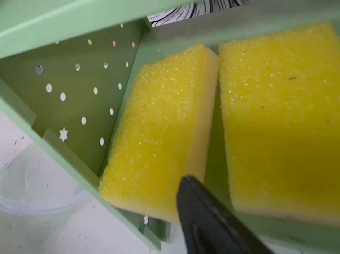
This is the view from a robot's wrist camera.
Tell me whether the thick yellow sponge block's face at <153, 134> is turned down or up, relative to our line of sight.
up
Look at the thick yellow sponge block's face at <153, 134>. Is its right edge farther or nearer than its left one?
nearer
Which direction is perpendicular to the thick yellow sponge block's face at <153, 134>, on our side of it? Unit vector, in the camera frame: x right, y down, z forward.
(-0.53, -0.48, -0.70)
